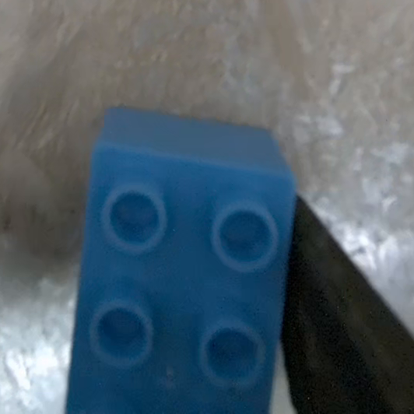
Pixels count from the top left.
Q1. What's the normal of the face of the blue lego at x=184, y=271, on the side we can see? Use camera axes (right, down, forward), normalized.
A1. [0.07, 0.40, -0.91]

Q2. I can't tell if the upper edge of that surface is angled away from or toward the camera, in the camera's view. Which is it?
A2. Toward

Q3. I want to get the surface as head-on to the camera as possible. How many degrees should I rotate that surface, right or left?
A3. Turn it left by 1 deg

